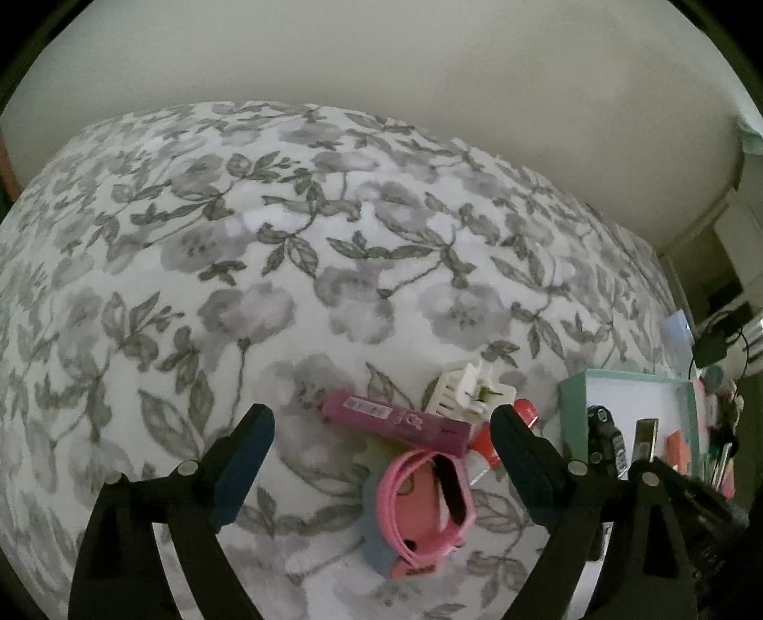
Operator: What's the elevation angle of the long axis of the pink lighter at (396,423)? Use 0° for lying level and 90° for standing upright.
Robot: 30 deg.
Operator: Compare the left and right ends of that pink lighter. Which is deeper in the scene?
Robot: The left end.
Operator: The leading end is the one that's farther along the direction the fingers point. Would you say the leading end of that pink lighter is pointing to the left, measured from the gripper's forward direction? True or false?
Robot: True.
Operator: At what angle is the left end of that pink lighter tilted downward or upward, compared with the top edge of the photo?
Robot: 17 deg upward.
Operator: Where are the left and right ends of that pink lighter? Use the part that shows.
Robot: (324,398) and (468,443)
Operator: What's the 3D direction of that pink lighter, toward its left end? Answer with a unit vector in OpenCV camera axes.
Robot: x=-0.88, y=-0.14, z=0.45
